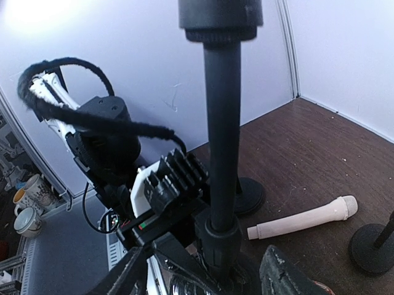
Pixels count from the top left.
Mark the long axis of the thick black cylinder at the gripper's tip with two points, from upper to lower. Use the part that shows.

x=223, y=42 and x=221, y=232

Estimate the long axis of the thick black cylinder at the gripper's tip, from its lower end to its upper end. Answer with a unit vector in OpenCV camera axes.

x=-0.07, y=-0.81, z=-0.58

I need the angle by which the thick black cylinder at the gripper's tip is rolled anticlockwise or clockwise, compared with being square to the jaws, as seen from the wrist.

anticlockwise by 2°

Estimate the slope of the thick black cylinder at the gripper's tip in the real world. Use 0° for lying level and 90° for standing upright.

77°

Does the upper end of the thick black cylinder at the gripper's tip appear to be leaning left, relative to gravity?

no

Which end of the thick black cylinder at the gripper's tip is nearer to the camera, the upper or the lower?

upper

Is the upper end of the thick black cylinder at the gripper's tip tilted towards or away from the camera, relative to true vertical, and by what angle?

towards by 1°

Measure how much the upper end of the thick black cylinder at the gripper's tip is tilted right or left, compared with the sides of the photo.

0°

